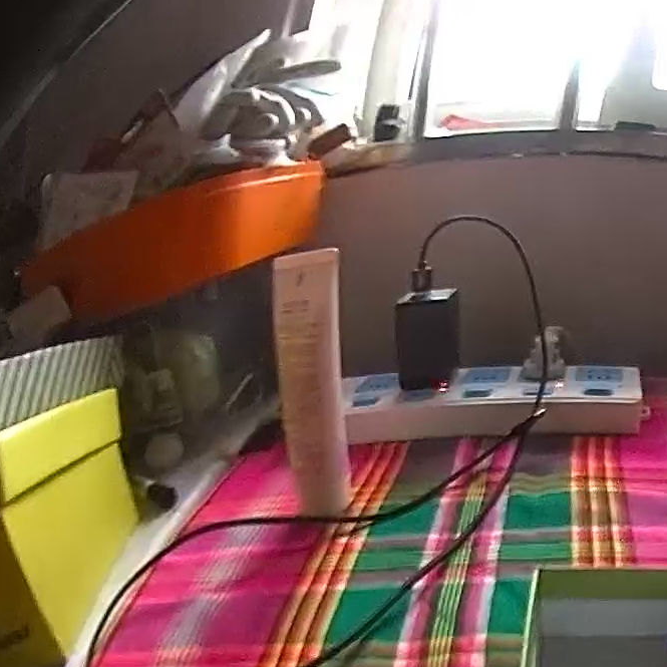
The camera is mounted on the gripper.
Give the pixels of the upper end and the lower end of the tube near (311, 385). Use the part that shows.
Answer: (312, 250) and (324, 519)
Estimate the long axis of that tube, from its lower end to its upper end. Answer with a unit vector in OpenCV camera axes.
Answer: x=-0.09, y=-0.98, z=-0.15
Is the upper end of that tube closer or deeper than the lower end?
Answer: closer
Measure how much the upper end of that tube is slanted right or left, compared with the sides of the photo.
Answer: 3° left
